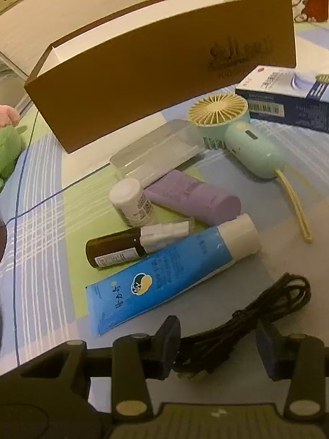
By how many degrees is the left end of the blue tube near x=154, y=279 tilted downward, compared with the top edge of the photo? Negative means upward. 29
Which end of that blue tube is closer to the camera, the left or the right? right
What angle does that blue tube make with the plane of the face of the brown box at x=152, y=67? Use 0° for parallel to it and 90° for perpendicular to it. 0 degrees
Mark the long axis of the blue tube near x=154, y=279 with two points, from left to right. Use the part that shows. x=84, y=317 and x=225, y=240
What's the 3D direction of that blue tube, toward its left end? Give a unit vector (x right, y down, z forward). (-0.84, 0.49, 0.25)
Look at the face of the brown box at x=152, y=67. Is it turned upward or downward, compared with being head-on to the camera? down
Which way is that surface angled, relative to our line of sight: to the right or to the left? right
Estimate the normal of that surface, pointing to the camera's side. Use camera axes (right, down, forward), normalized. (0.24, 0.73, -0.64)
